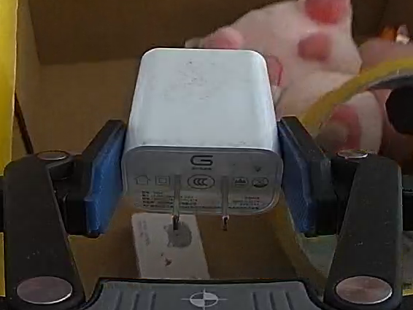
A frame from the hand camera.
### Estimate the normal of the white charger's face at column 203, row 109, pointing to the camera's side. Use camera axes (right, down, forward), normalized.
x=0.00, y=-0.64, z=-0.77

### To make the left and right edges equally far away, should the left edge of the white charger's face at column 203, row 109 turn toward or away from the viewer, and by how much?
Turn it toward the viewer by 1 deg.

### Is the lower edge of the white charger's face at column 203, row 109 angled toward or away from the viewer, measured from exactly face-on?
Toward.

